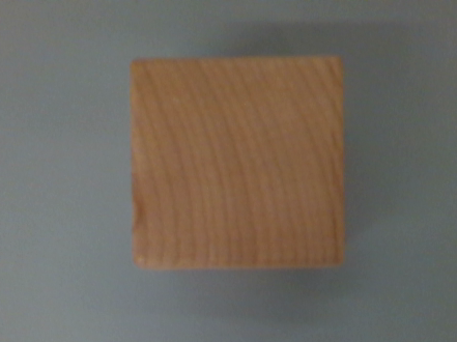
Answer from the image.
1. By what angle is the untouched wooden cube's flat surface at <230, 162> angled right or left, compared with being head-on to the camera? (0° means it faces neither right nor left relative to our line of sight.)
2° left
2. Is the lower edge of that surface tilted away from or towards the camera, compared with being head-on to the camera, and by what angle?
7° towards
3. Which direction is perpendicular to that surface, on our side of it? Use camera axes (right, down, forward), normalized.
(-0.04, -0.11, -0.99)
